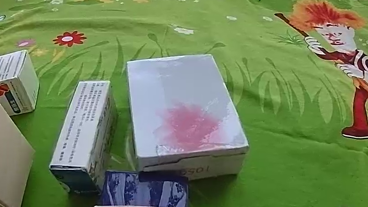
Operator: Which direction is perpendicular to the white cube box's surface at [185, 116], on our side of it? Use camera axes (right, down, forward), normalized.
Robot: [0.08, -0.69, -0.72]
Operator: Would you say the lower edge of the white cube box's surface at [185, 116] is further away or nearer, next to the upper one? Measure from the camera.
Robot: nearer
